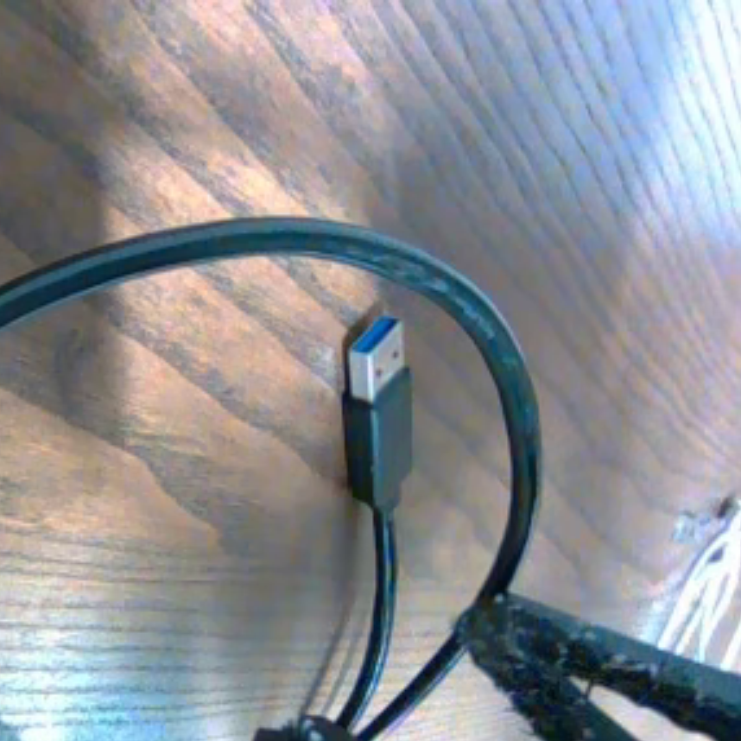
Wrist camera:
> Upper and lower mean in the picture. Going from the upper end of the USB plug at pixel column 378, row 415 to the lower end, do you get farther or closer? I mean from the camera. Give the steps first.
Ends: lower column 379, row 511; upper column 377, row 317
Axis, upper to lower (right, down, forward): (0.03, 0.84, 0.55)
Result: farther
